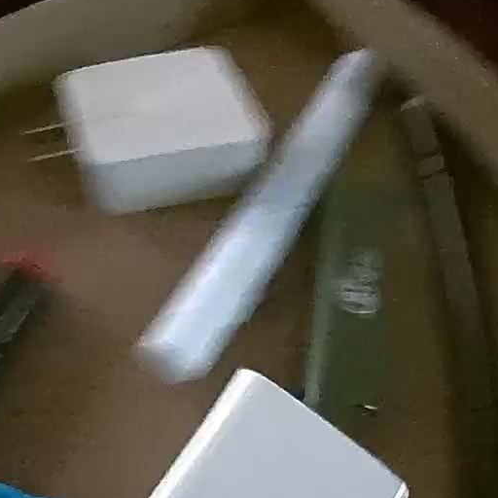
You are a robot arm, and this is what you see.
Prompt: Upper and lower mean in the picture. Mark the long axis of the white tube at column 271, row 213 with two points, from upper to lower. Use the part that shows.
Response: column 371, row 50 and column 162, row 377

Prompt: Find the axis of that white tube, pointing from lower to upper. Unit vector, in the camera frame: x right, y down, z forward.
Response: x=0.47, y=-0.69, z=0.55

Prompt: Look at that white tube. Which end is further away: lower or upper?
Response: Upper

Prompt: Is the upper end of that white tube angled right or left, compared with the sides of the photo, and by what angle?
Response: Right by 33°

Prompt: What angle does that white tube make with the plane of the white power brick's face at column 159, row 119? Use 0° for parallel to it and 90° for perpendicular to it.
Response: 1°

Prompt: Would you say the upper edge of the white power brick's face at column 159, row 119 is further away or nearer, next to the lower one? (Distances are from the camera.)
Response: Further away

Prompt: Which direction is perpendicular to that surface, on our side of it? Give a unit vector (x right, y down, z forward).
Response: x=0.13, y=-0.55, z=-0.82

